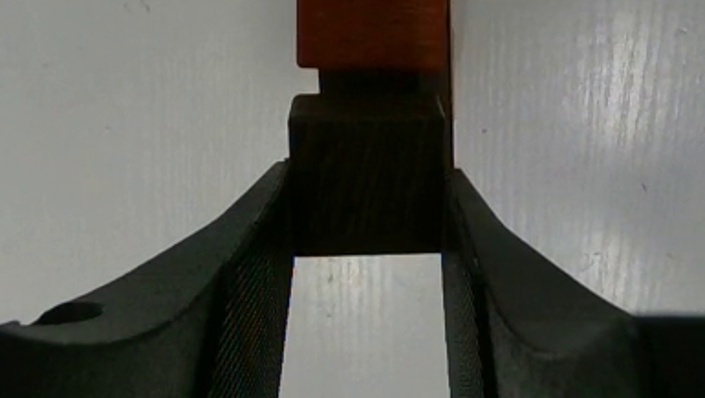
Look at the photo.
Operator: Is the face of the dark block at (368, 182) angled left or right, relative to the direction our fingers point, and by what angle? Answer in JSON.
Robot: {"direction": "right", "degrees": 5}
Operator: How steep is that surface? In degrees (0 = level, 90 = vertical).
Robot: 6 deg
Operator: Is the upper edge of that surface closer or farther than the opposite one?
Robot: closer
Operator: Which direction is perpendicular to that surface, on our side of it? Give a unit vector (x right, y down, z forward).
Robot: x=-0.01, y=0.31, z=-0.95
